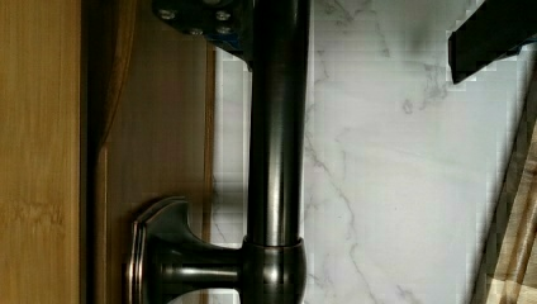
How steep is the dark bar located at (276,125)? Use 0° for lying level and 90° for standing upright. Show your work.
Ends: upper (280,0); lower (272,245)
Axis, lower to upper (right, down, forward): x=0.03, y=-0.99, z=-0.10
Up: x=-0.17, y=0.08, z=-0.98
Result: 1 degree
